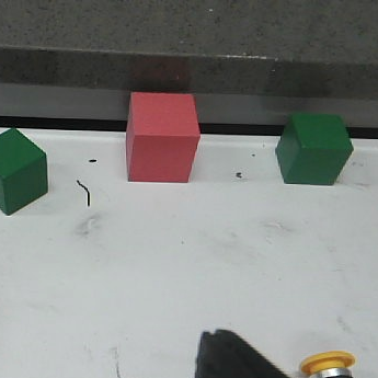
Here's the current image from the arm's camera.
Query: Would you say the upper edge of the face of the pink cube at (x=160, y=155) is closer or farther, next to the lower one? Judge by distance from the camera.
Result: closer
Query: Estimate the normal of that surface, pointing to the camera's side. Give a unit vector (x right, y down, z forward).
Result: (0.10, 0.75, -0.66)
